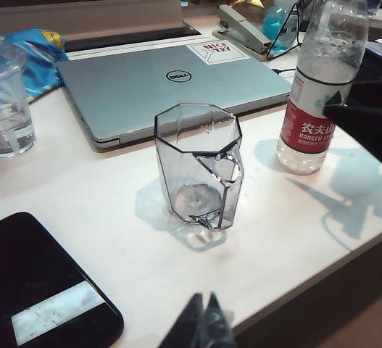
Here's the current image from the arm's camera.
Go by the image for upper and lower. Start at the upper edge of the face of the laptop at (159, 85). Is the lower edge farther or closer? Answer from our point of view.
closer

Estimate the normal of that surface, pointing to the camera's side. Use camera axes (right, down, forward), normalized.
x=0.00, y=-0.73, z=-0.68

